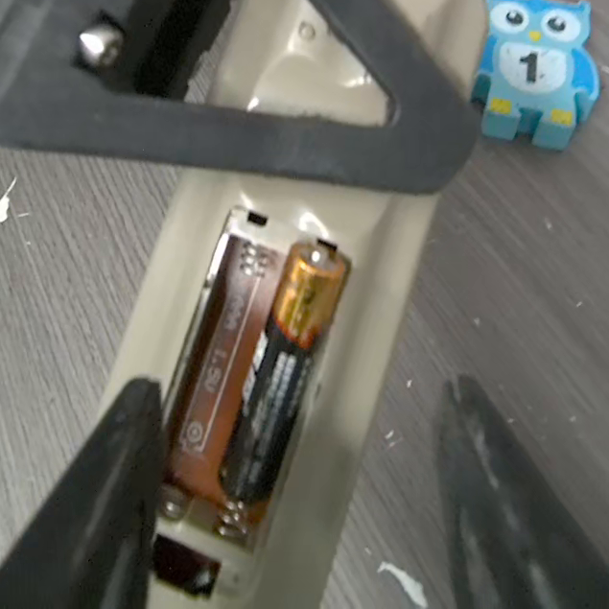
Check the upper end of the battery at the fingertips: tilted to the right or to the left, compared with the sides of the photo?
To the right

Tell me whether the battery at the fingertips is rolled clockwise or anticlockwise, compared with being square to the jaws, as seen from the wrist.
Clockwise

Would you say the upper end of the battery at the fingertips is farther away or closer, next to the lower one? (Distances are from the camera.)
Closer

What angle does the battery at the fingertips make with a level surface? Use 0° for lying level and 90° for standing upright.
32°

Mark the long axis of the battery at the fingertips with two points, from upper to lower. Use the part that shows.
323,243 and 239,504

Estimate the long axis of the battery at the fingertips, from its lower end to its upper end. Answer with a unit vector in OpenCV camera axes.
(0.32, -0.90, -0.29)

